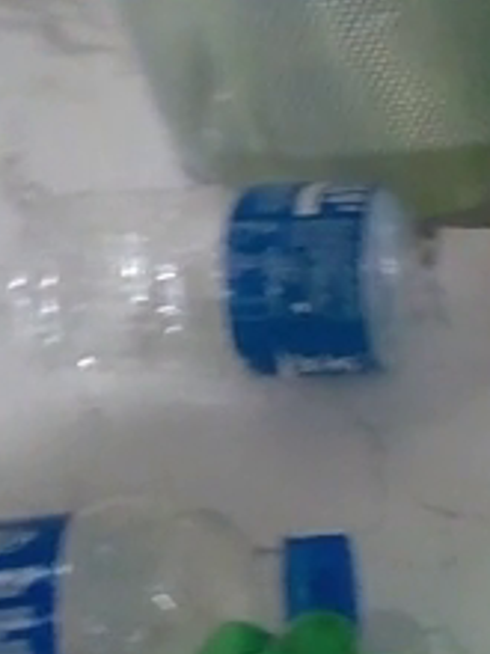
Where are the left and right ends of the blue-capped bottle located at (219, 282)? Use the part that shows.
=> (10, 283) and (417, 281)
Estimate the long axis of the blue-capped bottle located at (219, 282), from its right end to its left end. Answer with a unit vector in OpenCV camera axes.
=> (-0.93, -0.01, 0.37)
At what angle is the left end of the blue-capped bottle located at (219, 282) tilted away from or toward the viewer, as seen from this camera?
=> Away from the viewer by 24 degrees.
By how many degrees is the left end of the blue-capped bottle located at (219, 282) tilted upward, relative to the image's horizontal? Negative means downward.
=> 0
